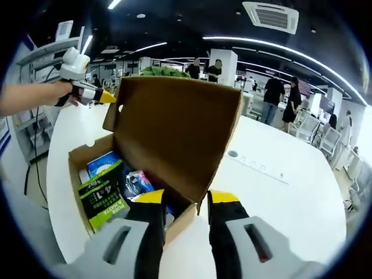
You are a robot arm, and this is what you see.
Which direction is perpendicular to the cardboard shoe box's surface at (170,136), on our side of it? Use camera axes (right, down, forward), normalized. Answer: x=-0.56, y=0.04, z=-0.83
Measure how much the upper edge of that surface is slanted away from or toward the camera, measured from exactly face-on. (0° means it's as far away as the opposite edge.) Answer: 1° toward the camera
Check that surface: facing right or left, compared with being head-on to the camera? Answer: Left
